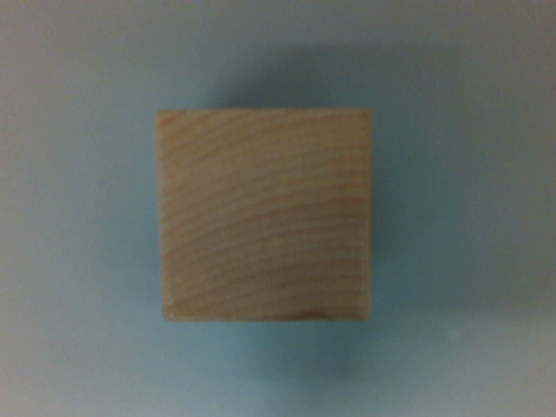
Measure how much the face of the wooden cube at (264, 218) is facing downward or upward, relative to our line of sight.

4 degrees down

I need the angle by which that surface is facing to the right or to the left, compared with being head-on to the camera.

2 degrees left

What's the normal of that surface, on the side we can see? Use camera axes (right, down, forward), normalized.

(-0.01, 0.05, -1.00)

